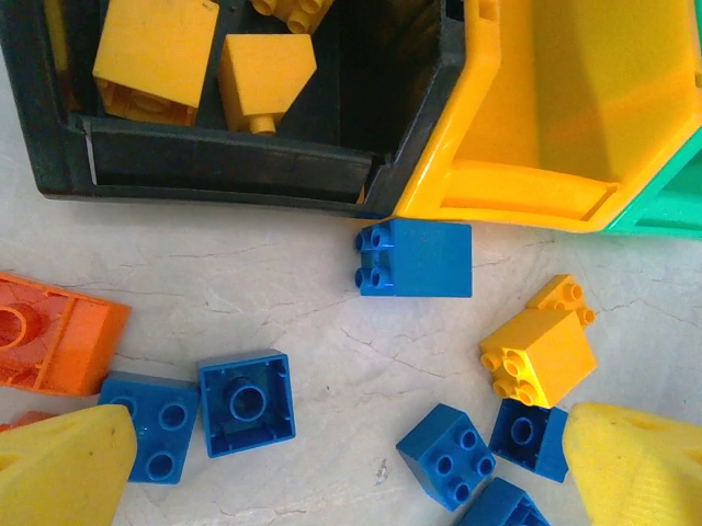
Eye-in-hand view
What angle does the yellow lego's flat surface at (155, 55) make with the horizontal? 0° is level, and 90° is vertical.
2 degrees
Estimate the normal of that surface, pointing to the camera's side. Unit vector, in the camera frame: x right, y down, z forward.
(0.43, -0.07, -0.90)
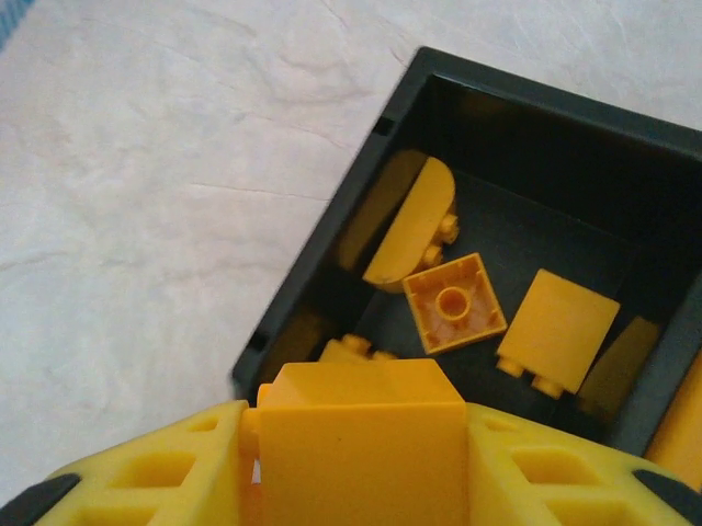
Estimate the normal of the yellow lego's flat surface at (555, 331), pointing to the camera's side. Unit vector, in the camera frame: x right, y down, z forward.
(-0.27, -0.19, -0.94)
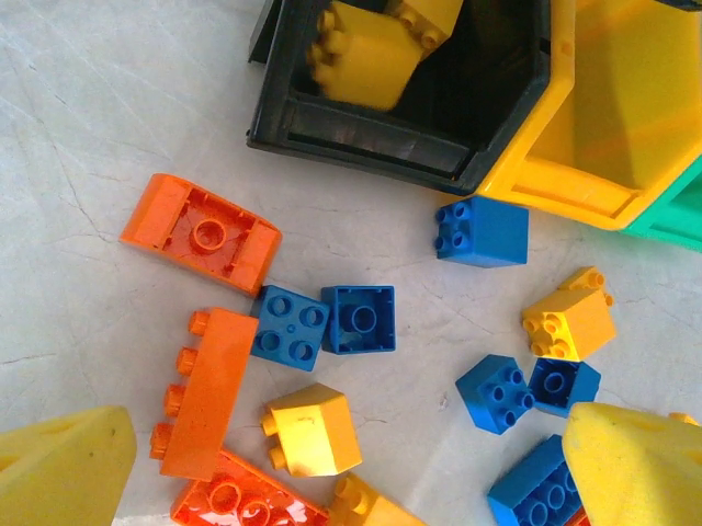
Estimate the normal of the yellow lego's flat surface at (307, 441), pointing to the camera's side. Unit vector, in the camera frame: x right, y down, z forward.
(-0.28, 0.06, -0.96)
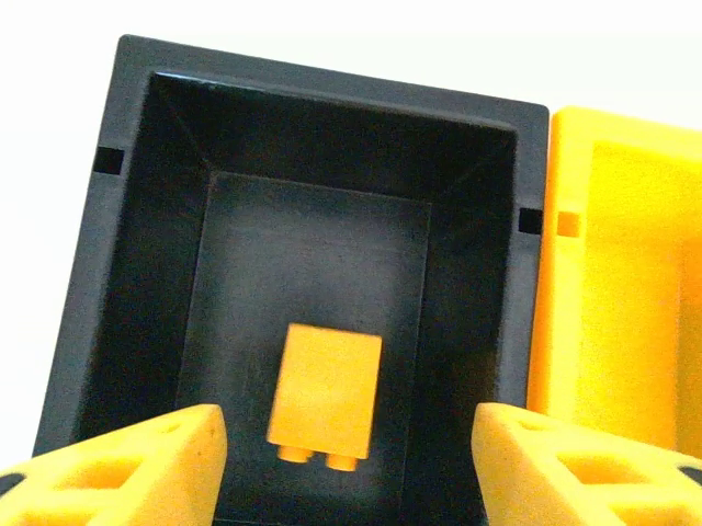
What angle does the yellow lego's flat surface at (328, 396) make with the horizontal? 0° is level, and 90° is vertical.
3 degrees
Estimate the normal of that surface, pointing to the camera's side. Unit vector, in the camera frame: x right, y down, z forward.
(0.04, -0.14, -0.99)
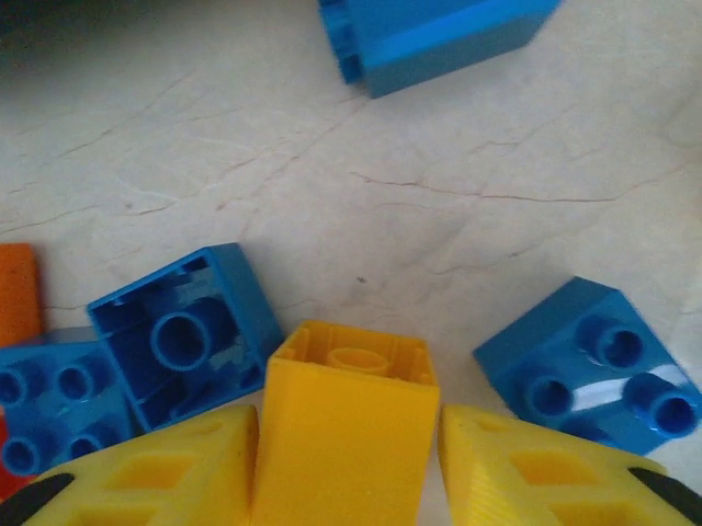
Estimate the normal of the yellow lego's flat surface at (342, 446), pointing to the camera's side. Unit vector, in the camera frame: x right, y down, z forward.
(0.01, 0.06, -1.00)
